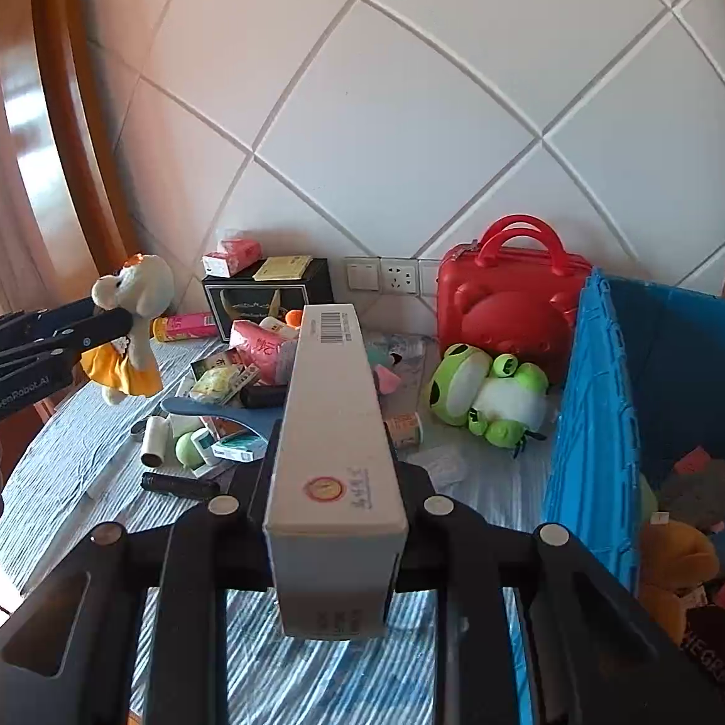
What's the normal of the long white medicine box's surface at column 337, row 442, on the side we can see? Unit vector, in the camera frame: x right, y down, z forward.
(0.03, -0.89, -0.45)
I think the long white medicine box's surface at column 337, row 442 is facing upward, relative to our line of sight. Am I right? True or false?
True.
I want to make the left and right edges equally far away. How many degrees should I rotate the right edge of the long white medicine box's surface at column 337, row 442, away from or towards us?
Turn it 1° towards us.
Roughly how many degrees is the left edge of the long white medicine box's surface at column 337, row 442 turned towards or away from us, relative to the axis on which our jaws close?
1° away from us.
